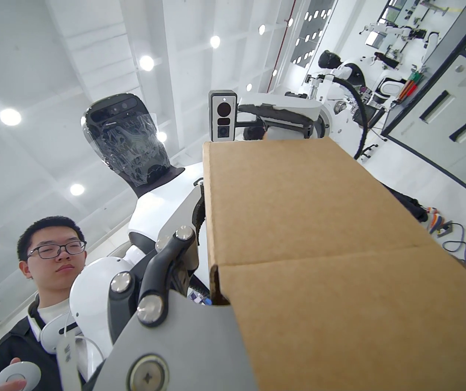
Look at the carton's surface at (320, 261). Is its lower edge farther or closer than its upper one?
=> closer
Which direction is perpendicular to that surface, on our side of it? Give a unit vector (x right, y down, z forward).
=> (-0.01, -0.66, -0.75)
